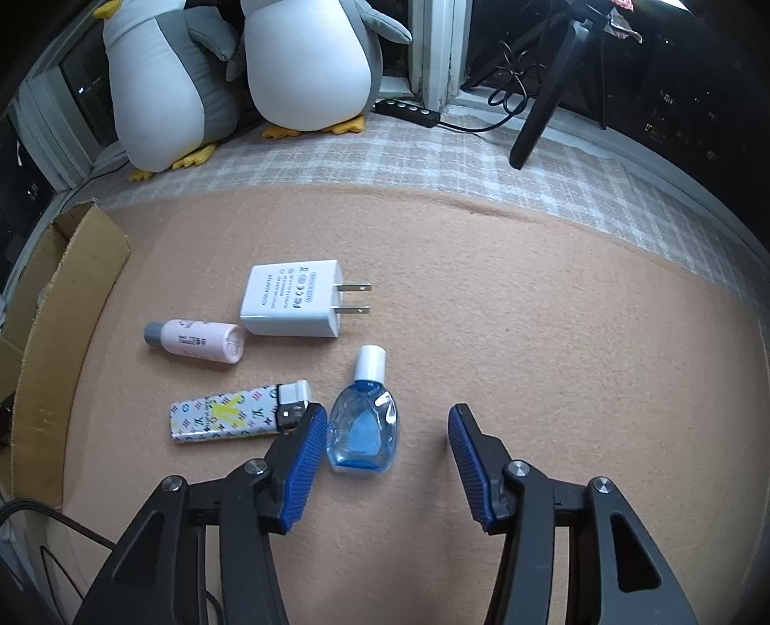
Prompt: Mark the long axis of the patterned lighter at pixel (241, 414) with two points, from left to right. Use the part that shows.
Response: (169, 426) and (313, 400)

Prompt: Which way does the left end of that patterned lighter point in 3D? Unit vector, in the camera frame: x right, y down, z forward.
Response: [-0.97, 0.22, -0.09]

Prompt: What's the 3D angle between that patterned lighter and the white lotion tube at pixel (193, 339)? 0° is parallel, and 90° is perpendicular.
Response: 20 degrees.

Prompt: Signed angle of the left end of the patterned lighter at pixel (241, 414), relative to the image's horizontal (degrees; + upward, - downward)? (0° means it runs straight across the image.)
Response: -10

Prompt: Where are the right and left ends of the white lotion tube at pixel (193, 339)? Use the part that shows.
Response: (244, 345) and (144, 332)

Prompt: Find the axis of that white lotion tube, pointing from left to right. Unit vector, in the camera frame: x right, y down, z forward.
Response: [0.99, 0.07, -0.10]

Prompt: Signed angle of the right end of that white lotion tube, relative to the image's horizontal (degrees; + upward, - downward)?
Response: -7

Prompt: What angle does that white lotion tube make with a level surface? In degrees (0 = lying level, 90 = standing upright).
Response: 1 degree.

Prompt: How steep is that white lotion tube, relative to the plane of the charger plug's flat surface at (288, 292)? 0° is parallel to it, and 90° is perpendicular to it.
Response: 0 degrees.

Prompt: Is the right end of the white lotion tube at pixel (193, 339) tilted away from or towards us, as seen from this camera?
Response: Towards us.

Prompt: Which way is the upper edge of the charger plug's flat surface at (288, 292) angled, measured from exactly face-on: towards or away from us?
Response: Away from us.

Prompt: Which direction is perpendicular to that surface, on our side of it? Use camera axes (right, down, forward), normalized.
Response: [-0.06, -0.43, -0.90]

